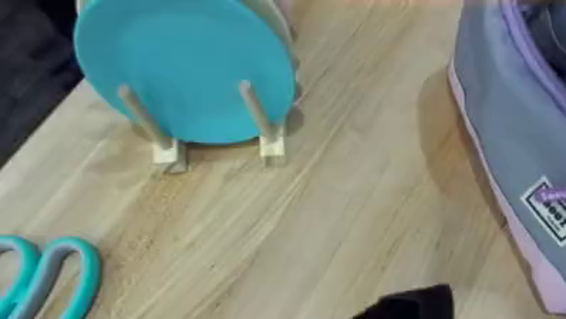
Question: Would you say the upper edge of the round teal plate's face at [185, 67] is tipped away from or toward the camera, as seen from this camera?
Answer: toward the camera

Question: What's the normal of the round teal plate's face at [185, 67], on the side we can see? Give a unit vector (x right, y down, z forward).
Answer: (-0.04, 0.75, -0.66)

